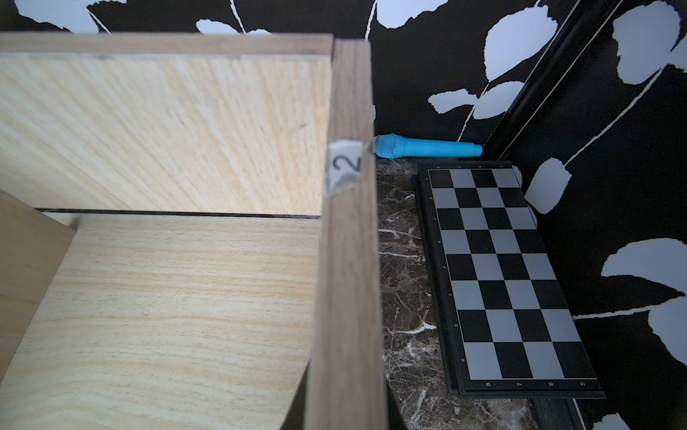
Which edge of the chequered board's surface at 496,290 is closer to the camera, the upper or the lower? lower
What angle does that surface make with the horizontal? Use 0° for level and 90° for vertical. 0 degrees
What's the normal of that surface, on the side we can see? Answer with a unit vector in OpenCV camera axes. [0.00, -0.49, -0.87]
